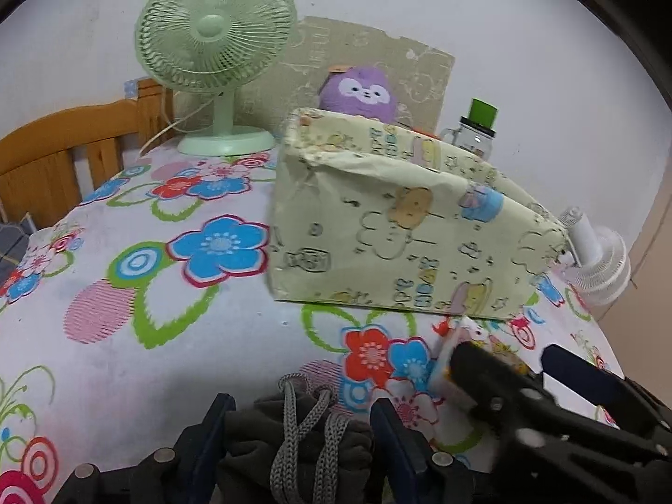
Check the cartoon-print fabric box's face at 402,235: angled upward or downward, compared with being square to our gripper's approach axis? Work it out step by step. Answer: Normal (right, down, forward): x=0.12, y=0.60, z=-0.79
Fingers: x=-0.13, y=-0.01, z=0.99
Result: downward
